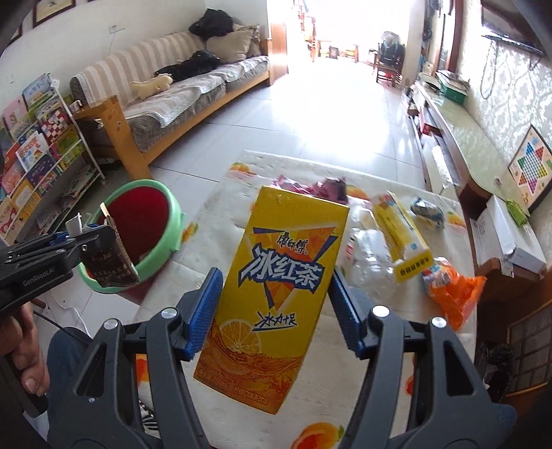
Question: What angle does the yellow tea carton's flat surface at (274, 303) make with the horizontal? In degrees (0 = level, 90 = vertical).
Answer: 18°

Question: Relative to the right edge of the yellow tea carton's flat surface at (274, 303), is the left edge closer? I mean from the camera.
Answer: no

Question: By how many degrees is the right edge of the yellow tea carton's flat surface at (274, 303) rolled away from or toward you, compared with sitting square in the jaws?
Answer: 11° toward me

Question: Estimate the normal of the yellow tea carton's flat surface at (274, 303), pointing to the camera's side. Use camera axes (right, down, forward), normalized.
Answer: x=-0.18, y=-0.35, z=-0.92

